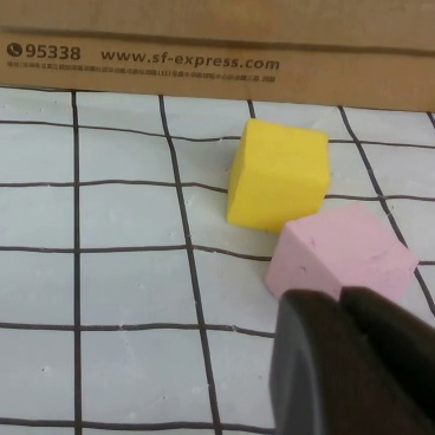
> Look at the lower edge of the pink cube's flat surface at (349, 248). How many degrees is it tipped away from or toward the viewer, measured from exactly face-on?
45 degrees toward
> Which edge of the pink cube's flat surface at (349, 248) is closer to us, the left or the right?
Left
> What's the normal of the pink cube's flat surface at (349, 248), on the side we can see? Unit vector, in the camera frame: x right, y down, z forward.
x=0.21, y=-0.69, z=-0.69
